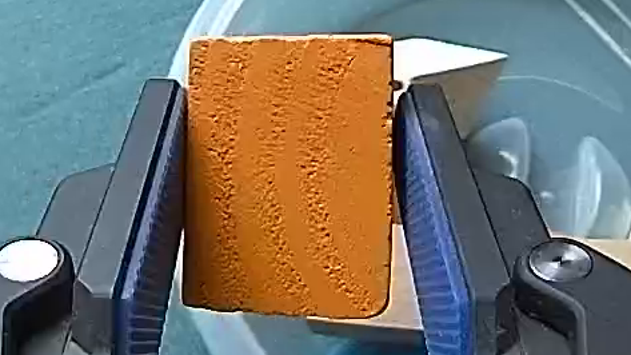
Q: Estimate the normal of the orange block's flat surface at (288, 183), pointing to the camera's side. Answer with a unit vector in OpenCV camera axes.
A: x=-0.04, y=0.10, z=-0.99
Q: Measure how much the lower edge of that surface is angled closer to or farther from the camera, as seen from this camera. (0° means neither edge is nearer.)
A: 6 deg farther
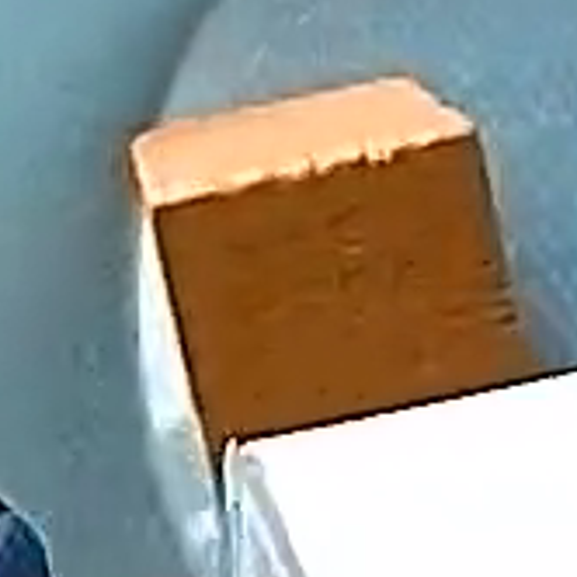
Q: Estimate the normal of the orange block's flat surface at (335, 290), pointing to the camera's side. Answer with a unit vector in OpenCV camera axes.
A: x=0.08, y=0.15, z=-0.99
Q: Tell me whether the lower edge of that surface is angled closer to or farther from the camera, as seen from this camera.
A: farther
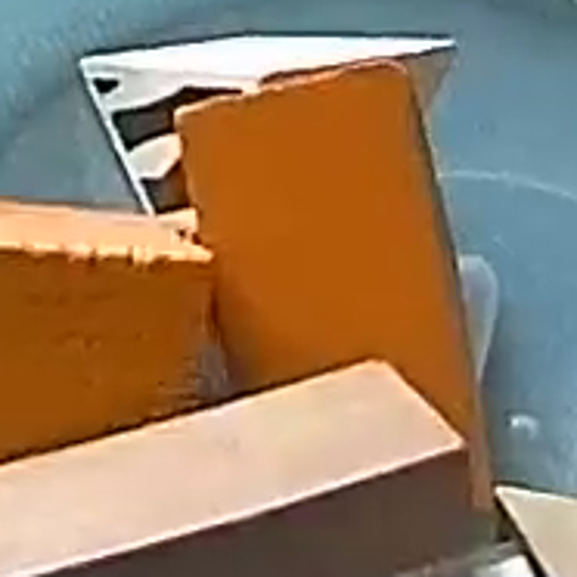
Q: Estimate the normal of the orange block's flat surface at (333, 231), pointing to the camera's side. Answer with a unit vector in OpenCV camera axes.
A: x=-0.05, y=0.08, z=-1.00
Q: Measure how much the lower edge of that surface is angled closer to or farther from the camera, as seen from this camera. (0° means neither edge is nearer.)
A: 3 deg farther
